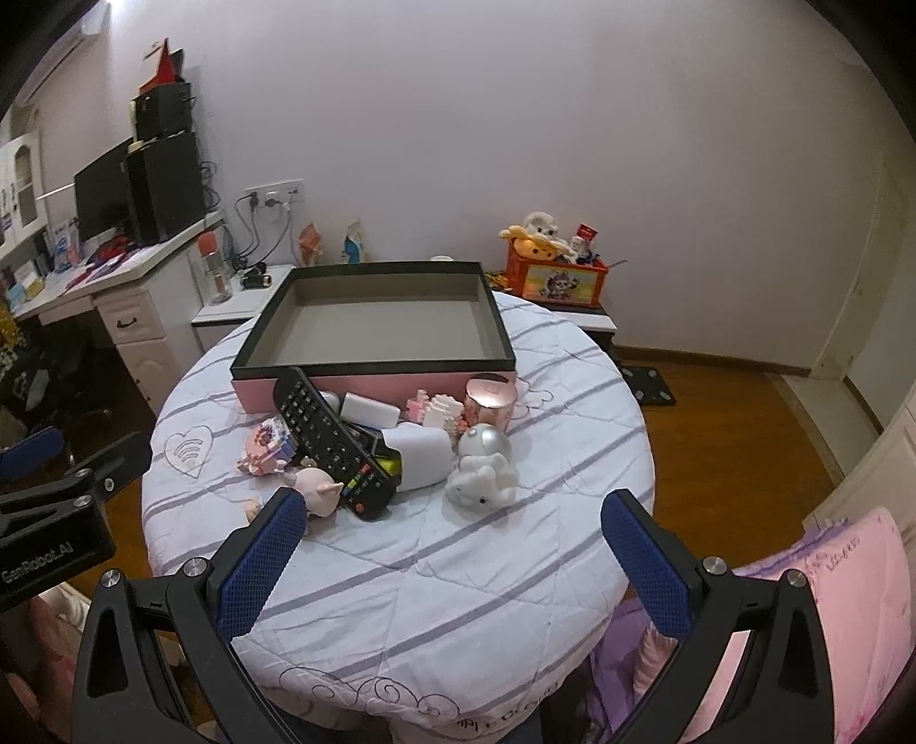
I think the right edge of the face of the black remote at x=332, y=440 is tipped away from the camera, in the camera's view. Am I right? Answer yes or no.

no

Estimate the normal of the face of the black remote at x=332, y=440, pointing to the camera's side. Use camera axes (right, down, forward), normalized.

x=-0.27, y=-0.17, z=-0.95

